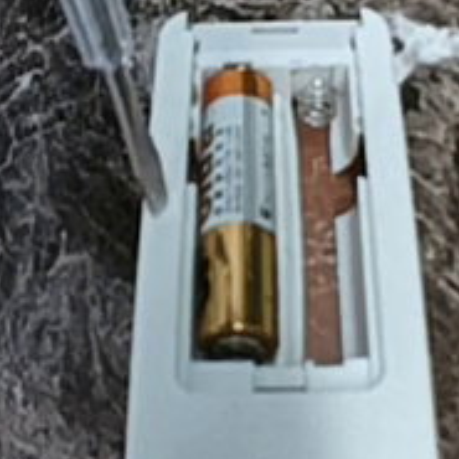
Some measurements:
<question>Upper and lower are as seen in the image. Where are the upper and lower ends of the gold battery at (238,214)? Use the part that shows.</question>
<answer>(235,68) and (241,361)</answer>
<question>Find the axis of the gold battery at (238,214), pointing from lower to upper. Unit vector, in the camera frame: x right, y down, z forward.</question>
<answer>[-0.01, -0.85, 0.52]</answer>
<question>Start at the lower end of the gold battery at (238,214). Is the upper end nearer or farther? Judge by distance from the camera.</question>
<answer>Farther</answer>
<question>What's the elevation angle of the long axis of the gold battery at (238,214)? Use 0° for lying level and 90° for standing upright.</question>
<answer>20 deg</answer>
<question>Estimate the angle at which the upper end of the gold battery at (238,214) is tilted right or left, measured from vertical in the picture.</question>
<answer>Left by 1 deg</answer>
